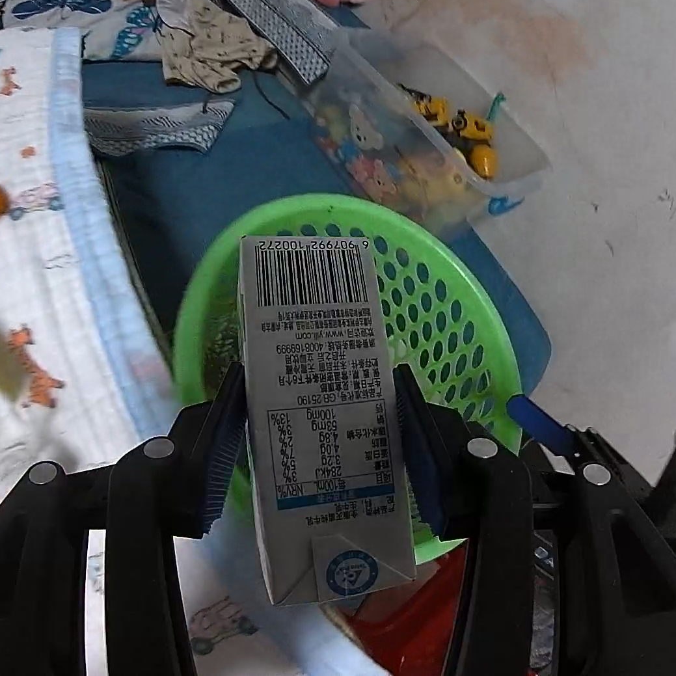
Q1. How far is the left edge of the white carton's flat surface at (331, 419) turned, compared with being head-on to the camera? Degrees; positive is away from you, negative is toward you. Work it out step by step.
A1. Normal (right, down, forward): x=0.18, y=-0.31, z=-0.93
Result: -10

